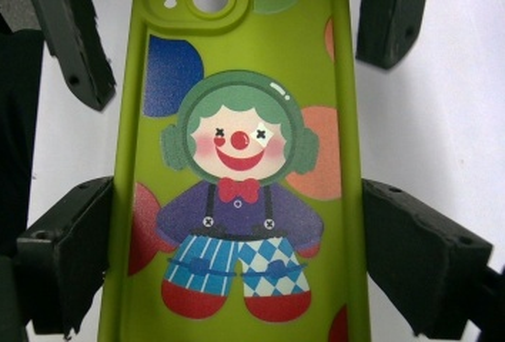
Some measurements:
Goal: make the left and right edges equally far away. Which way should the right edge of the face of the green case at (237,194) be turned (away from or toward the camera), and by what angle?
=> turn it 4 deg toward the camera
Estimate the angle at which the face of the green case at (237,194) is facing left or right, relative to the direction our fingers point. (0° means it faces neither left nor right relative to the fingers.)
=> 4 deg left
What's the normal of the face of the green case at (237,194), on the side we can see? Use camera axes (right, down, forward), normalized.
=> (0.11, -0.17, -0.98)
